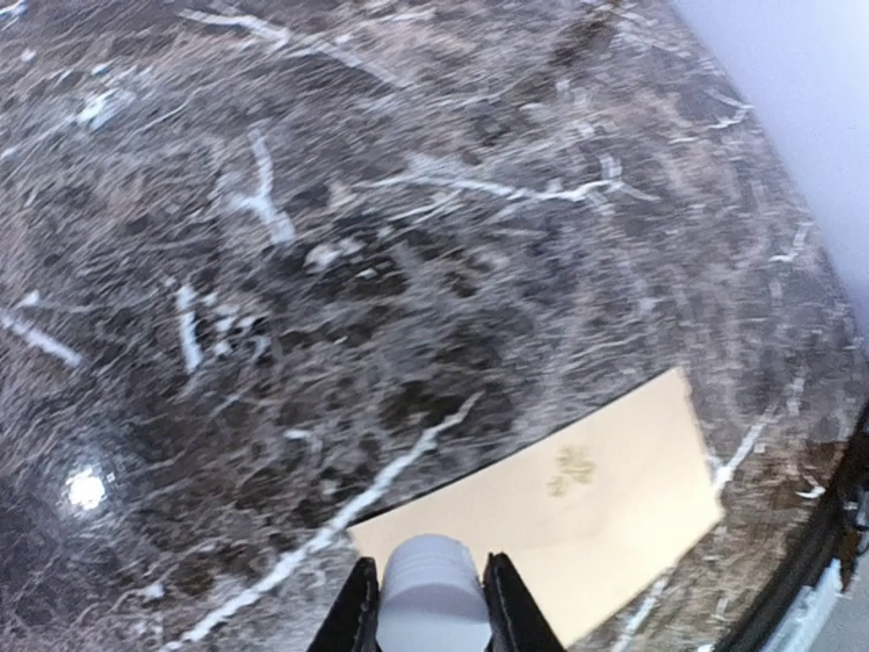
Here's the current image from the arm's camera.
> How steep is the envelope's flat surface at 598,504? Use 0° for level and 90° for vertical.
0°
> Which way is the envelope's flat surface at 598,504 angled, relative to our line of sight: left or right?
right
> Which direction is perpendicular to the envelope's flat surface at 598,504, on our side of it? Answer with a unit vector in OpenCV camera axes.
[0.35, -0.28, -0.89]
